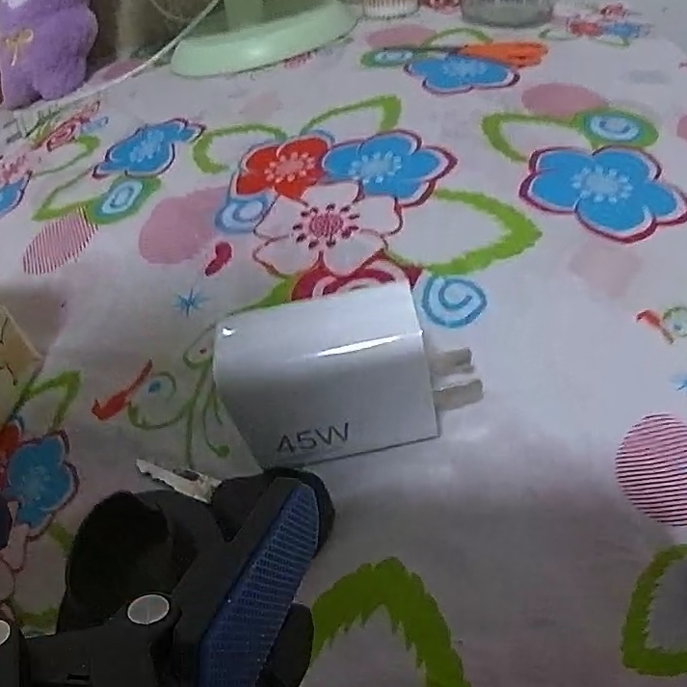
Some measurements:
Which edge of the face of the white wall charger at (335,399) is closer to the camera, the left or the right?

the left edge

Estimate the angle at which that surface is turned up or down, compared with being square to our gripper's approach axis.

31° down

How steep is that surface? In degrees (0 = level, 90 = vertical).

90°

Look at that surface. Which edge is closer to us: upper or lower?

the upper edge

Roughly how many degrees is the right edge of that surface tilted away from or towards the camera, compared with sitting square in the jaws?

16° away from the camera

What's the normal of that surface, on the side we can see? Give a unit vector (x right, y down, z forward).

(0.09, 0.70, -0.71)

